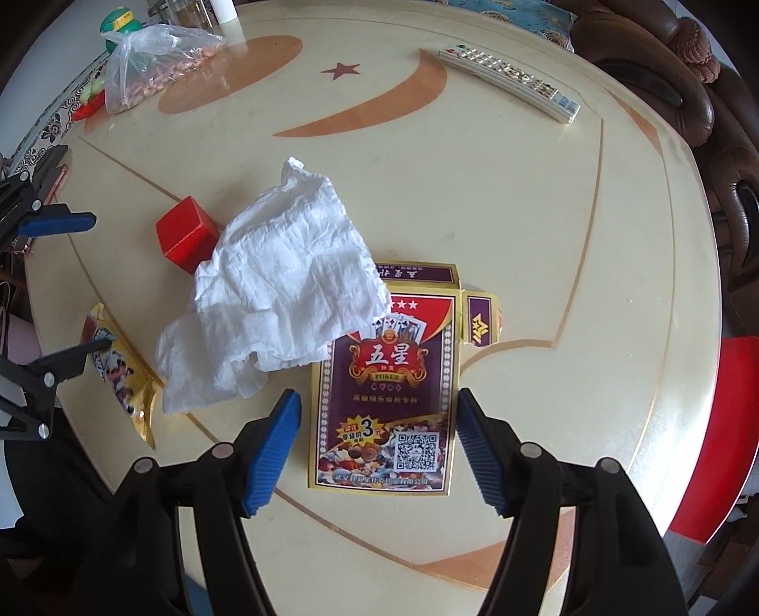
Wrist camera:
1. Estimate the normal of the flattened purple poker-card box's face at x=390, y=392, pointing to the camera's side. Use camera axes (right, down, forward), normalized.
(-0.04, -0.19, -0.98)
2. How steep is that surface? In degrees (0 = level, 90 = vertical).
5°.
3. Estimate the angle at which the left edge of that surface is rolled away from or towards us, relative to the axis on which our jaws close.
Away from us by 3°.
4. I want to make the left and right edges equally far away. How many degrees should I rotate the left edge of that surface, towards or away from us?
0°.
